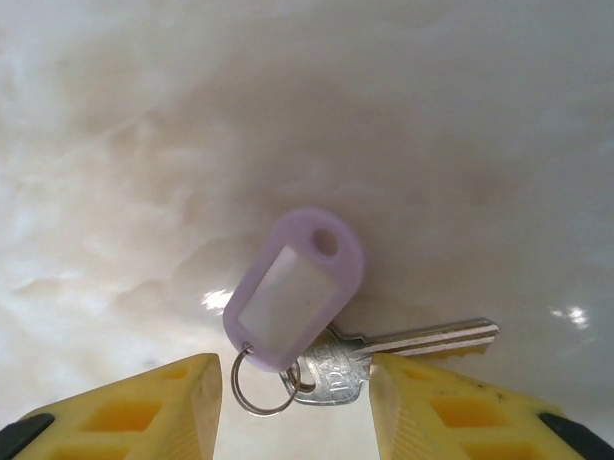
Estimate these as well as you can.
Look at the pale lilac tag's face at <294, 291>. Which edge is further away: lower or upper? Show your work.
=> Normal (right, down, forward): (-0.25, 0.19, -0.95)
Result: the lower edge
